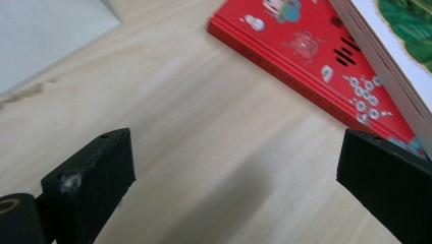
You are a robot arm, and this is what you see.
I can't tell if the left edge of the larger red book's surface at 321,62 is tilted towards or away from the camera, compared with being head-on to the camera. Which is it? Towards the camera.
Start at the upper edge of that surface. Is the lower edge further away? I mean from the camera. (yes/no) No.
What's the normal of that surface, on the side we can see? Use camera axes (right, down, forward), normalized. (0.17, -0.28, -0.94)
